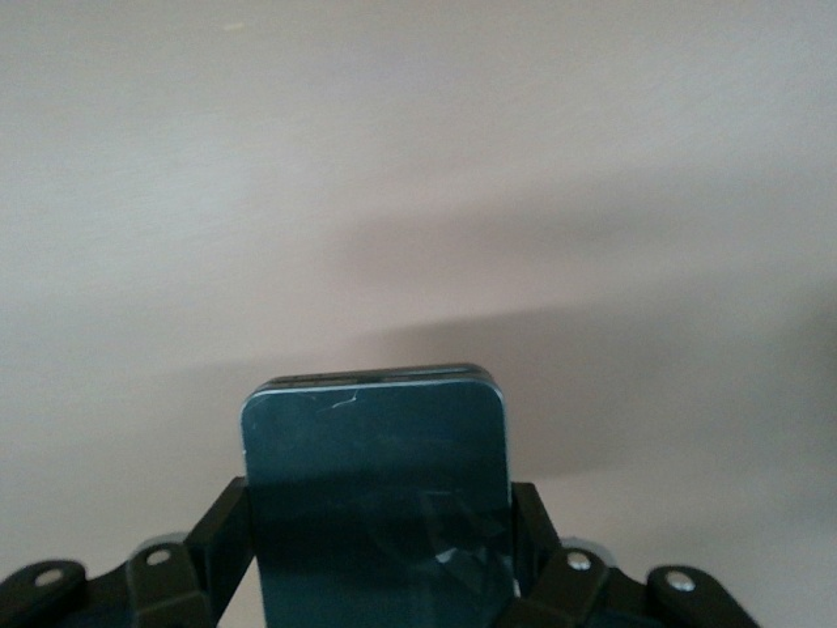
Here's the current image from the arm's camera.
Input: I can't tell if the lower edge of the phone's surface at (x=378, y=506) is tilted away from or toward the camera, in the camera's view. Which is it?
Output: away
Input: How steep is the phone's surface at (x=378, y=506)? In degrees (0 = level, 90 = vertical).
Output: 9°
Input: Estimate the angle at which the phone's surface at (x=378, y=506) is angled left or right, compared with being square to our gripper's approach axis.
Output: 5° left
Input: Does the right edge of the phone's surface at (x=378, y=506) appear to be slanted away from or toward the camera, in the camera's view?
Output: toward
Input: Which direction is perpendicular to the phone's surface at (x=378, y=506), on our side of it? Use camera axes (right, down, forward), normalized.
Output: (-0.08, 0.09, -0.99)
